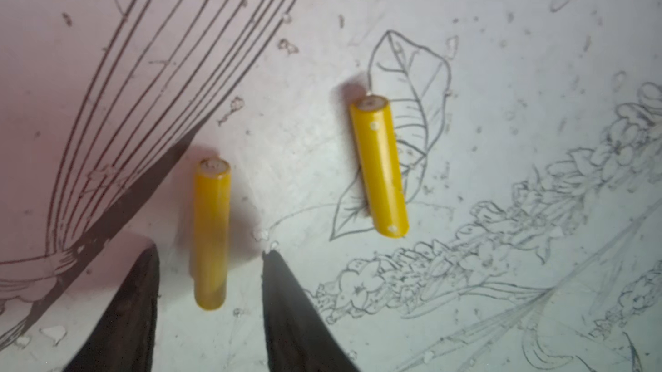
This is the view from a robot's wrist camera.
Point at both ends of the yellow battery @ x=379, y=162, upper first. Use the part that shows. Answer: x=366, y=95 and x=394, y=237
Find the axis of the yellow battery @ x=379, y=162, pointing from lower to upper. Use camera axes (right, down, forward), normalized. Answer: x=-0.17, y=-0.77, z=-0.61
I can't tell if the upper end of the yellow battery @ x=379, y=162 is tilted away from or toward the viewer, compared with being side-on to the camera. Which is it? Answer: toward
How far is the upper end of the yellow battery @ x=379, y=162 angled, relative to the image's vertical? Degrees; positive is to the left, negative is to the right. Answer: 11
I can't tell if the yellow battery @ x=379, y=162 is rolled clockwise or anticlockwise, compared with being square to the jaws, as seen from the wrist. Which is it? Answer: anticlockwise
